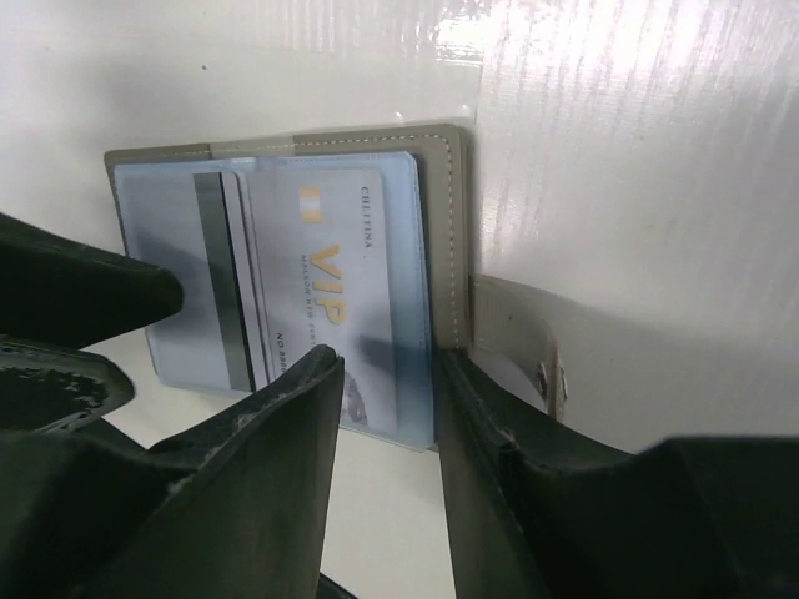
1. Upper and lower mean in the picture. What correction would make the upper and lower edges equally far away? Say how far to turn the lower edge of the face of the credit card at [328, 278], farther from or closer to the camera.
Turn it closer to the camera by 16 degrees.
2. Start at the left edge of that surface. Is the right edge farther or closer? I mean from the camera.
Closer.
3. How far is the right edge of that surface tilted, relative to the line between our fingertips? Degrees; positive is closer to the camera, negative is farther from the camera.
31
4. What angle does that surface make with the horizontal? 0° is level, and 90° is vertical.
1 degree.
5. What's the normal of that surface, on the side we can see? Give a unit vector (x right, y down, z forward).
x=-0.52, y=0.25, z=-0.82
